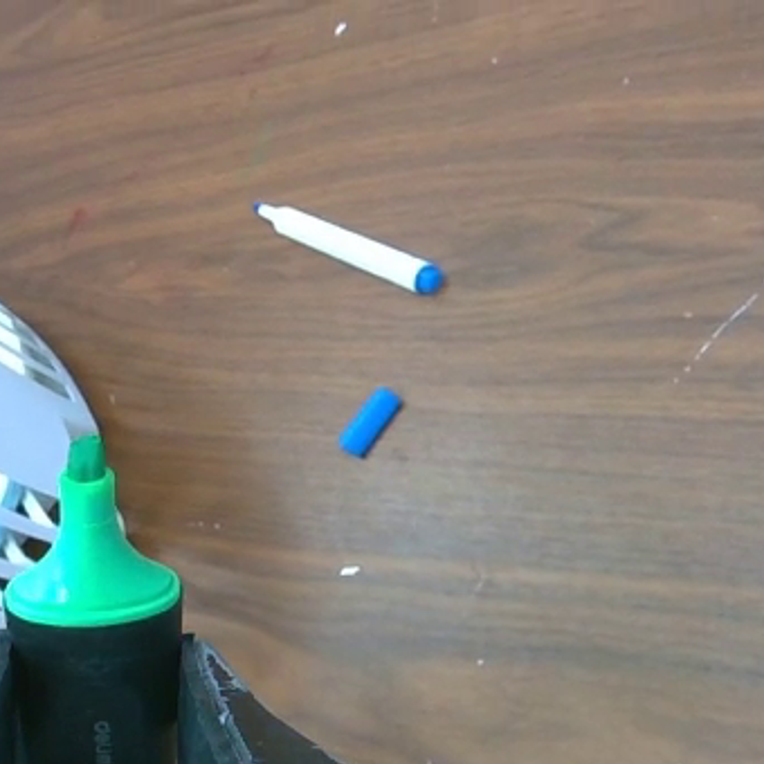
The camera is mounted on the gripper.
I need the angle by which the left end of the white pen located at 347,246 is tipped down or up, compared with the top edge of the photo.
Up by 22 degrees.

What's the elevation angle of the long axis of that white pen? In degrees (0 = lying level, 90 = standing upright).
1 degree.

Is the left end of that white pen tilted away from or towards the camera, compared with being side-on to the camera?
Away.

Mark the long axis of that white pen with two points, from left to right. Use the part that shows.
253,208 and 442,284

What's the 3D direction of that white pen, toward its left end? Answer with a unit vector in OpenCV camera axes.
[-0.76, -0.41, 0.51]

